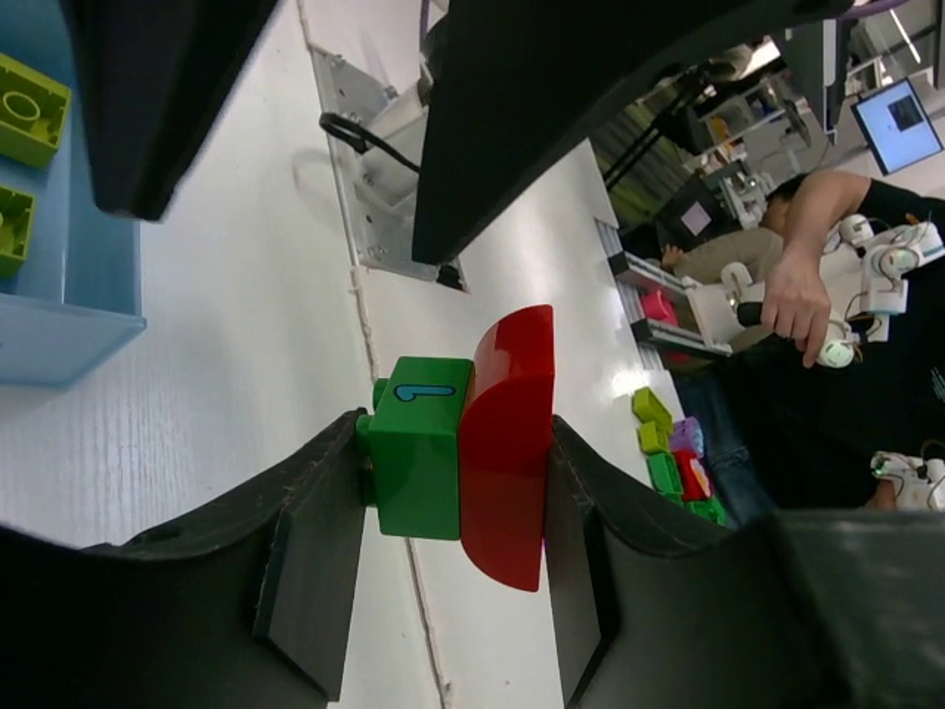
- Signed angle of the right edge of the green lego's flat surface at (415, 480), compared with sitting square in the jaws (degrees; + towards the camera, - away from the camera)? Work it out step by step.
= Normal (right, down, forward): x=-0.13, y=0.50, z=-0.86
Line between the fingertips: x=1.00, y=-0.01, z=-0.01
Result: 8
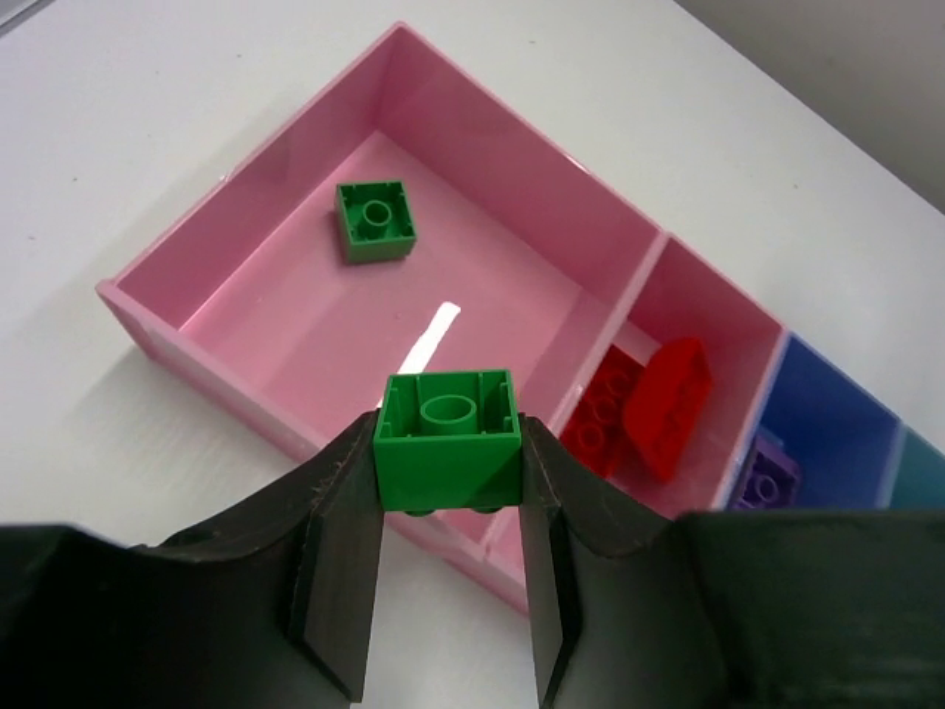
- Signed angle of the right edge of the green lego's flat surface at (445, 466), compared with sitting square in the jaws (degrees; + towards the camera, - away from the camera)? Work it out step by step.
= Normal (right, down, forward): x=0.01, y=0.40, z=-0.92
Line between the fingertips: x=1.00, y=-0.01, z=-0.01
Result: 0
